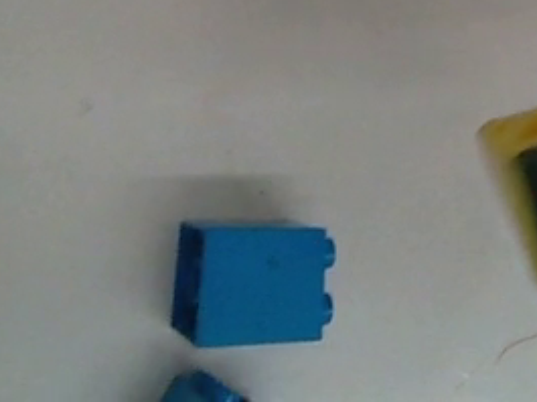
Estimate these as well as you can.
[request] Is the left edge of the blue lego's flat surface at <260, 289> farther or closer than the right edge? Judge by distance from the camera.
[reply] closer
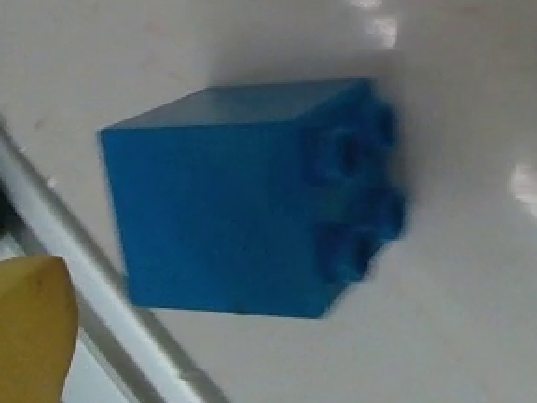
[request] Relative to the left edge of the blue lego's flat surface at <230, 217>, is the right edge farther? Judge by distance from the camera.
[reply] no
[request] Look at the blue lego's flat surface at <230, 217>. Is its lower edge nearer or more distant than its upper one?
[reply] more distant
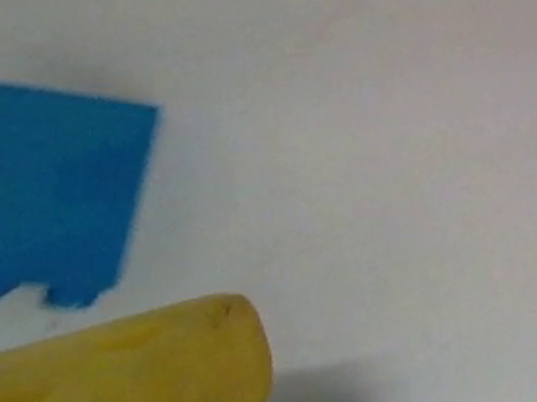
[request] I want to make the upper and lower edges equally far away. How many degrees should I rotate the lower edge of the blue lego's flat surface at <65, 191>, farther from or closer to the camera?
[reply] 0 degrees
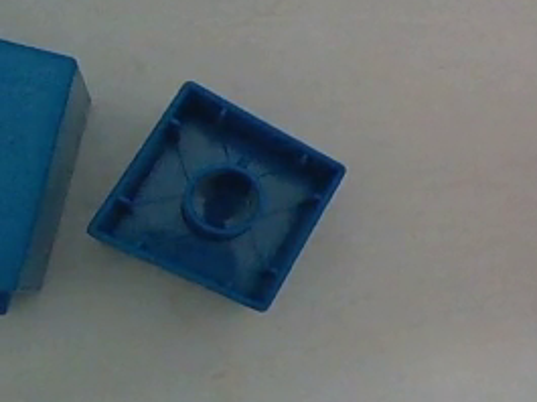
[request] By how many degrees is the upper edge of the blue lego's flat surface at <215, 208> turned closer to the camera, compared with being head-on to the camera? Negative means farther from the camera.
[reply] -4
